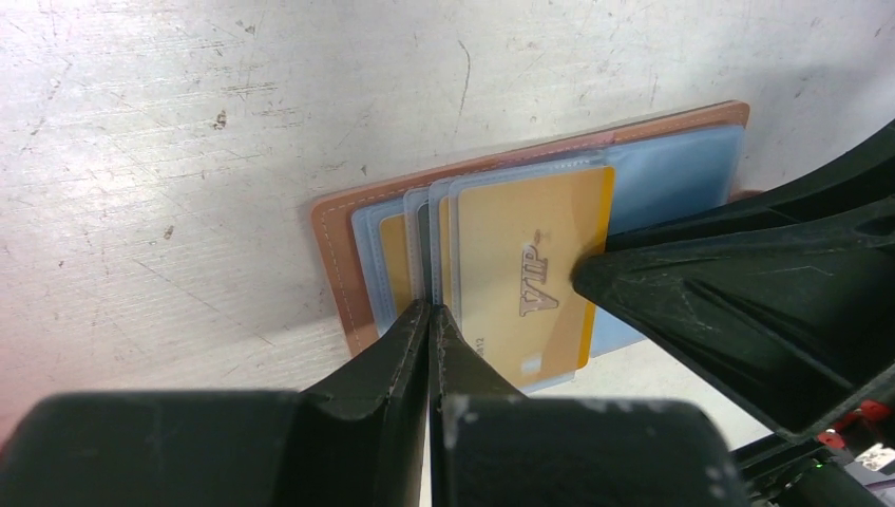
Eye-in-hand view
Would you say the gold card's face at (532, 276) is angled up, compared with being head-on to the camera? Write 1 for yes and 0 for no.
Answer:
0
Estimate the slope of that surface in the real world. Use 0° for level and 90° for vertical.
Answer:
5 deg
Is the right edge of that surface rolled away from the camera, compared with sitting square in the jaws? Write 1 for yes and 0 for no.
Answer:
1
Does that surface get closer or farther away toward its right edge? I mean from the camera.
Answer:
farther away
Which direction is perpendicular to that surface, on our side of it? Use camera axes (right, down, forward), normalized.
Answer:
[0.30, 0.44, -0.84]
